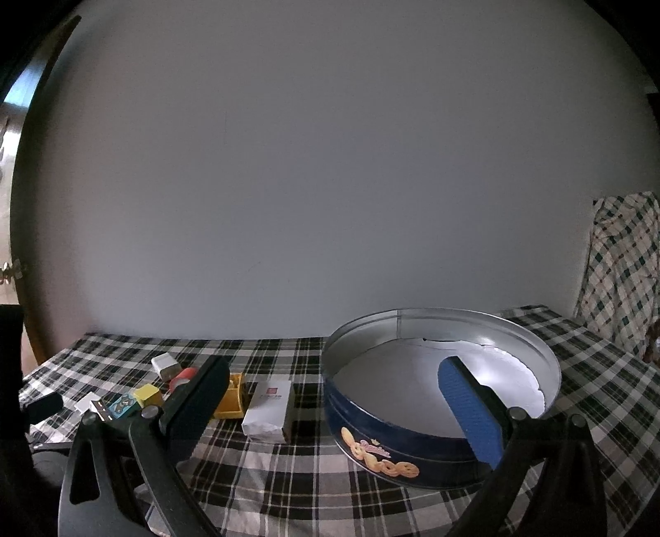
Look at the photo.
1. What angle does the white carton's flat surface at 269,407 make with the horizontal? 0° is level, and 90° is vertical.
0°.
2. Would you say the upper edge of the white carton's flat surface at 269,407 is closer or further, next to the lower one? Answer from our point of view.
Further.
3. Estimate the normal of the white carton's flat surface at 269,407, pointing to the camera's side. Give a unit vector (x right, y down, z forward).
(-0.03, -0.98, -0.19)
